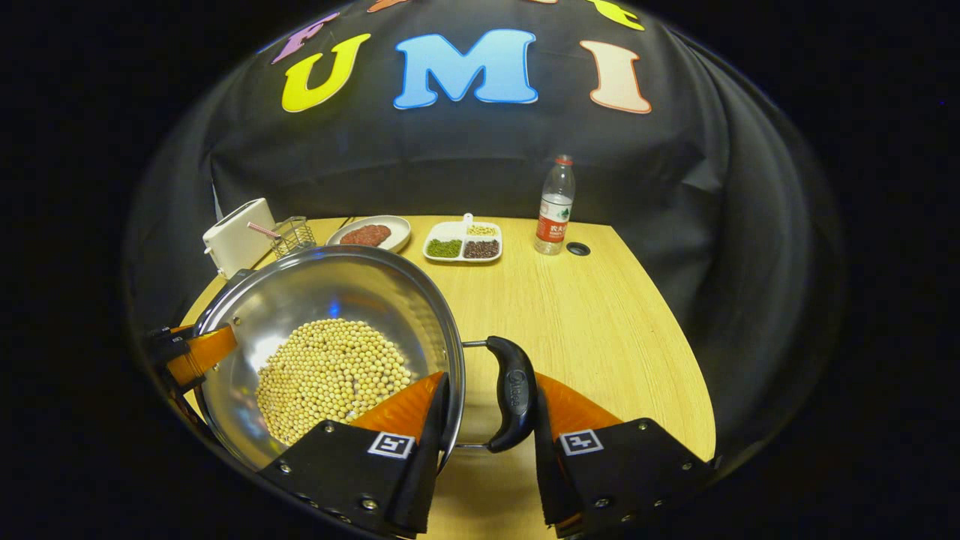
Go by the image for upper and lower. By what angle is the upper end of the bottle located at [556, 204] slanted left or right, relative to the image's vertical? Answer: 11° right.
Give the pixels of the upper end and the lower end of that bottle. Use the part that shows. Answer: [564, 154] and [545, 254]
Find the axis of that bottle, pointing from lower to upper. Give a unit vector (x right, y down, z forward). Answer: x=0.08, y=-0.88, z=-0.46
